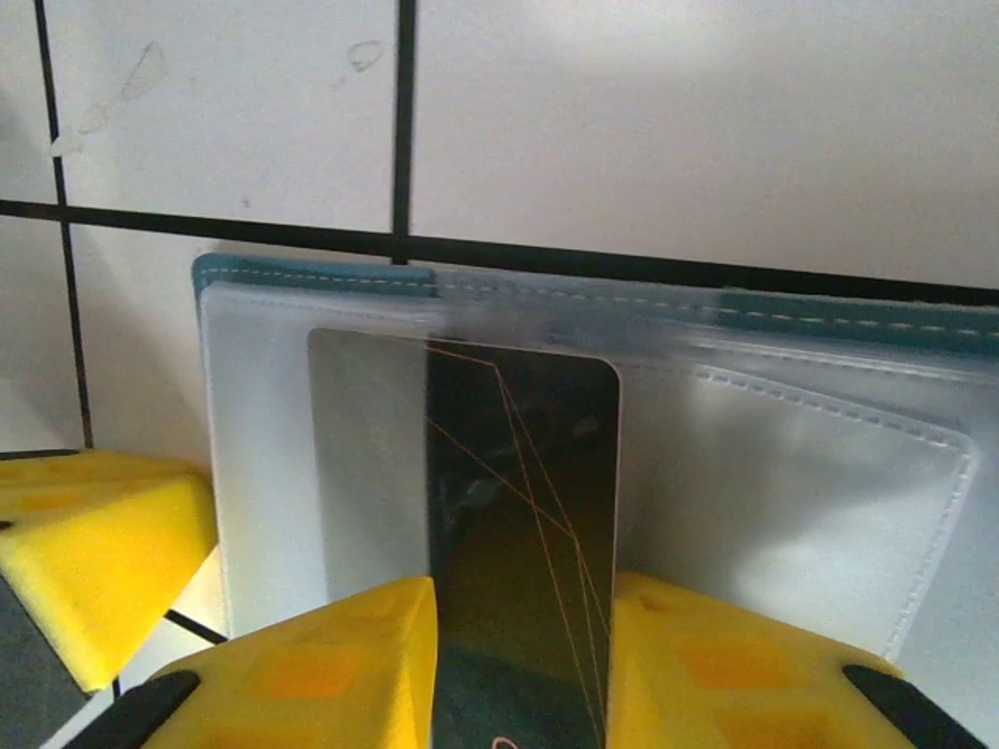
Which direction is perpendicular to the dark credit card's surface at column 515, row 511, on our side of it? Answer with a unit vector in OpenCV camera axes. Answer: x=-0.51, y=0.13, z=-0.85
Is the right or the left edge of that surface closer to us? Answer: the right edge
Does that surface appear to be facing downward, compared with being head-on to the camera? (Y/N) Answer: Y
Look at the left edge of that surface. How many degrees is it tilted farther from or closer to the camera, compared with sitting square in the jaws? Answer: farther from the camera by 30 degrees
